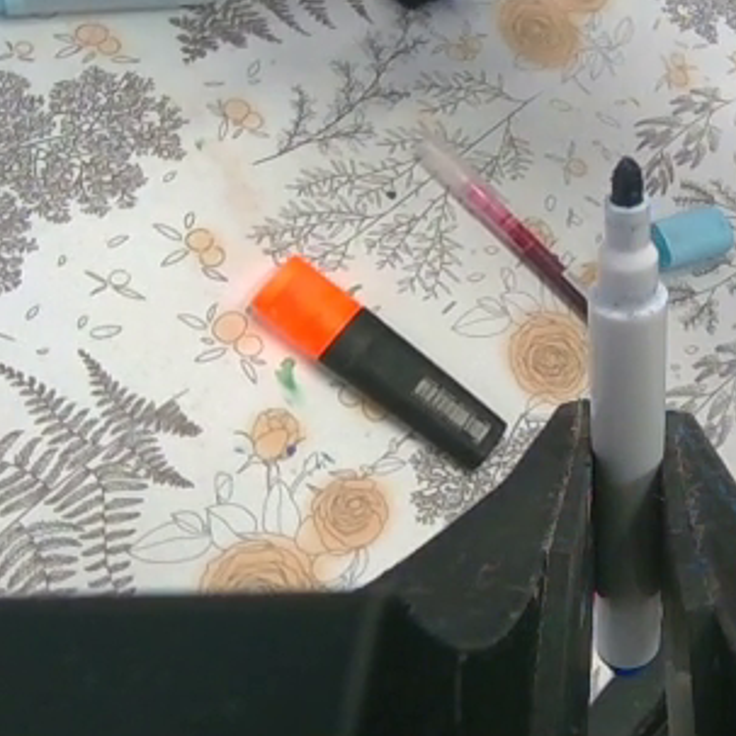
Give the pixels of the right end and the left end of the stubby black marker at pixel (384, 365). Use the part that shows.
(493, 448) and (271, 279)
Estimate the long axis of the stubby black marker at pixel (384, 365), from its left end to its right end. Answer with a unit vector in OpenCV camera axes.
x=0.79, y=0.62, z=-0.01
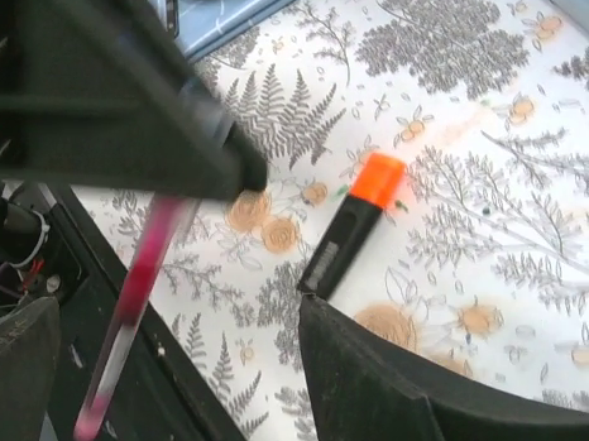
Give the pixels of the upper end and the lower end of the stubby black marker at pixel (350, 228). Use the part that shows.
(392, 156) and (309, 297)
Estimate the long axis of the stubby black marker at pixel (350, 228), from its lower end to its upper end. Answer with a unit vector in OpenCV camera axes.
x=0.49, y=-0.86, z=0.11
